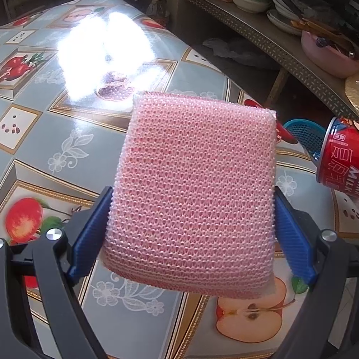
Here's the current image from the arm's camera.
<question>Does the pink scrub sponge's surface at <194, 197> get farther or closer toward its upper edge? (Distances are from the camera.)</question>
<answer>Farther</answer>
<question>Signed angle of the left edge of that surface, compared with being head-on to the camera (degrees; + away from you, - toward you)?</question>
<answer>-4</answer>
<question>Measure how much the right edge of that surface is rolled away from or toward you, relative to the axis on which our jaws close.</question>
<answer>2° away</answer>
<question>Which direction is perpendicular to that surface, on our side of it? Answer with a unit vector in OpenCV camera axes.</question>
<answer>(0.01, -0.26, -0.97)</answer>
